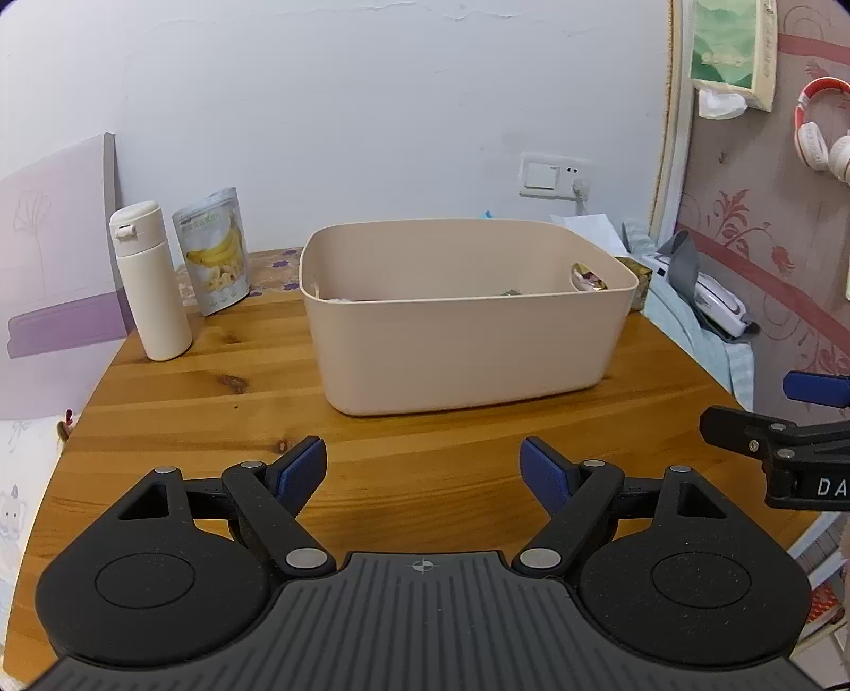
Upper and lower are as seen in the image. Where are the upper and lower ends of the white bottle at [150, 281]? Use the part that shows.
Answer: [132, 204] and [175, 357]
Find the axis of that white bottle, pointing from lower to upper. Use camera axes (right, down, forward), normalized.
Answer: x=0.04, y=-0.81, z=-0.58
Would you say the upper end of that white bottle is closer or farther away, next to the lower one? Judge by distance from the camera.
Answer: Closer.
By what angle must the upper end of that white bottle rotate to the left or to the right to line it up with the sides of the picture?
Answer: Turn it right by 16°.
